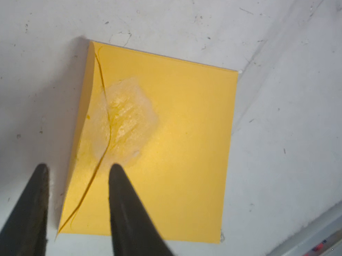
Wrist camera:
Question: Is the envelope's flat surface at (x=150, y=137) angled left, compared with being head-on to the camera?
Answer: no

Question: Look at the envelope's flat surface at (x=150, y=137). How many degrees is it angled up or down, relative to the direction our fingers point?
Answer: up by 29°

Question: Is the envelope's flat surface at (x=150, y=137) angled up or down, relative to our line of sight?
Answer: down

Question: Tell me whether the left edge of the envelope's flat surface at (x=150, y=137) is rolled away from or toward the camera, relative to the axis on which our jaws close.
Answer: toward

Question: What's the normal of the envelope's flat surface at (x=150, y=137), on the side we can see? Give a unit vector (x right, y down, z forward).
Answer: [0.51, 0.25, -0.82]

